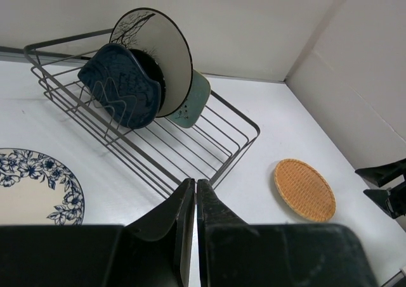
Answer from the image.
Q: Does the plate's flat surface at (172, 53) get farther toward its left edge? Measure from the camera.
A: yep
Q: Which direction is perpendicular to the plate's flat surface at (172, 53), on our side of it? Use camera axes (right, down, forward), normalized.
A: [-0.52, 0.33, -0.79]
